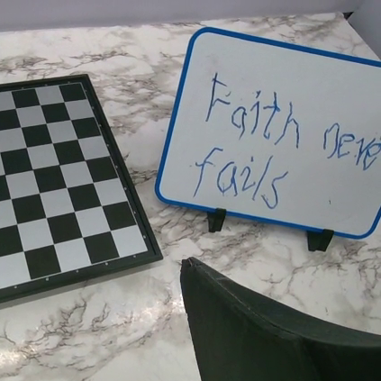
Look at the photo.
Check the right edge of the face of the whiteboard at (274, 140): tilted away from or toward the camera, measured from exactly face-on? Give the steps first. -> Normal (right, down, forward): (0.21, 0.21, -0.95)
Result: Away.
